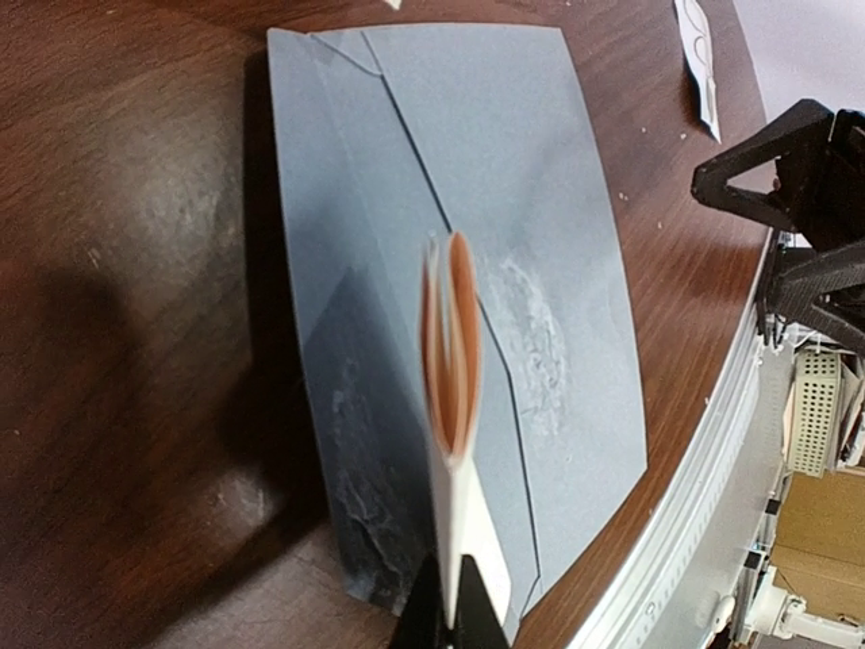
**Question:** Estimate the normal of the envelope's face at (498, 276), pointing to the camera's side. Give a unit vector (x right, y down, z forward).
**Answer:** (0.61, 0.07, -0.79)

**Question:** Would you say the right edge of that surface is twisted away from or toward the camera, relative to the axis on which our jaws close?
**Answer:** away

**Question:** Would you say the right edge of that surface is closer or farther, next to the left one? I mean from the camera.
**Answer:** farther

